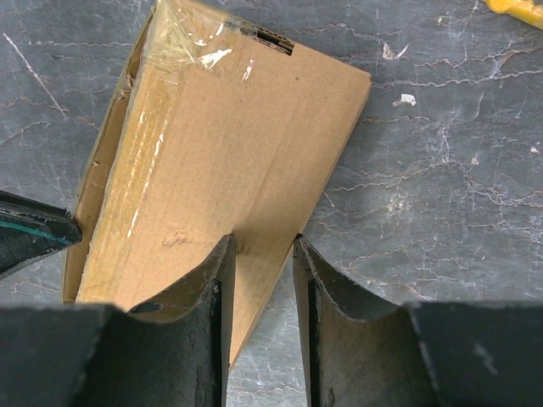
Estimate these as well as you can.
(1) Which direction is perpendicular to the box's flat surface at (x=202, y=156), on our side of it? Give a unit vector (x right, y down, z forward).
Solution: [-0.17, 0.28, -0.95]
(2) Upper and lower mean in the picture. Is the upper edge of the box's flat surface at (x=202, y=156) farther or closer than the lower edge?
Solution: closer
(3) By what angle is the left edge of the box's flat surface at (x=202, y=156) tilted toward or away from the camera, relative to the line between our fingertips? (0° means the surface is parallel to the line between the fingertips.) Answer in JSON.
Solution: {"direction": "away", "degrees": 10}
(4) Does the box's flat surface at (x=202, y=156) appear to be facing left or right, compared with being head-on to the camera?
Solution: left
